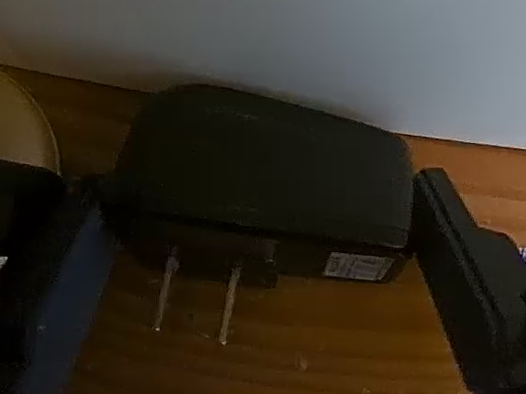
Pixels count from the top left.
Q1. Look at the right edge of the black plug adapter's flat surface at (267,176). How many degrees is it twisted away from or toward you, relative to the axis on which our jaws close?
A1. 3 deg away

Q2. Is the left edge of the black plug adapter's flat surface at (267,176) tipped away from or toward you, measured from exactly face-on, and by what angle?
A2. 4 deg toward

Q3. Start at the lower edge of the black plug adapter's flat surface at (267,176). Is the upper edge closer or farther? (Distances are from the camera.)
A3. Farther

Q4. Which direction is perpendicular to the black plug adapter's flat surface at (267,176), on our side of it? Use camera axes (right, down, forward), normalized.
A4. x=0.05, y=-0.45, z=-0.89

